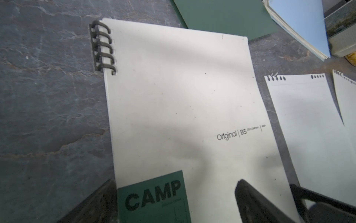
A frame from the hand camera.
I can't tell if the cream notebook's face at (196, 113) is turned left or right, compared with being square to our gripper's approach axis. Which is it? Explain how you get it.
Normal (right, down, forward): [0.33, -0.24, -0.91]
Fingers: [-0.01, -0.44, 0.90]
Result: Right
